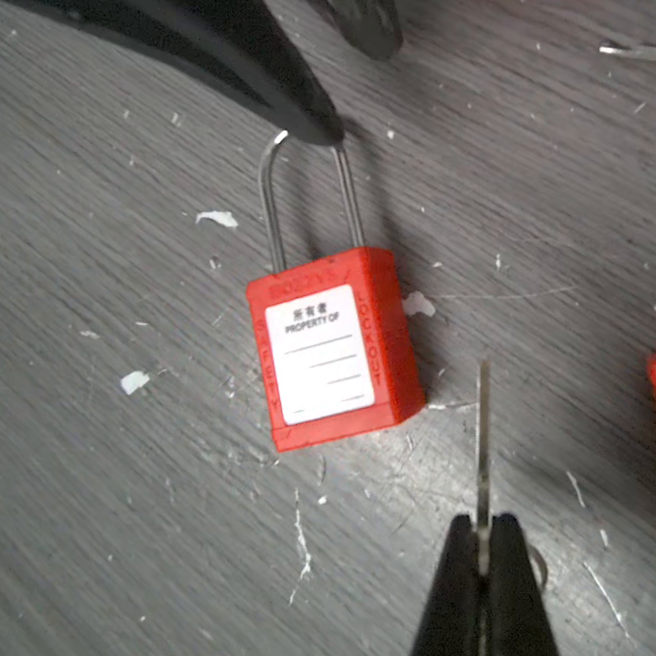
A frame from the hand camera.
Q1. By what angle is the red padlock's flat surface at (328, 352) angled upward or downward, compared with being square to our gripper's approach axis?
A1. up by 31°

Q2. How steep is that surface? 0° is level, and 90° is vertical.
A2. 1°

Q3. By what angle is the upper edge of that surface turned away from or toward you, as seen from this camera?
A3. toward by 7°

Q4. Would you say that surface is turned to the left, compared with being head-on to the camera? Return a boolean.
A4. true

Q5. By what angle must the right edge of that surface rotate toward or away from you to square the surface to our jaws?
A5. turn it away from me by 14°

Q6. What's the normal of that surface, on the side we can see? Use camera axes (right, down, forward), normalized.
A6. [-0.50, 0.07, -0.86]

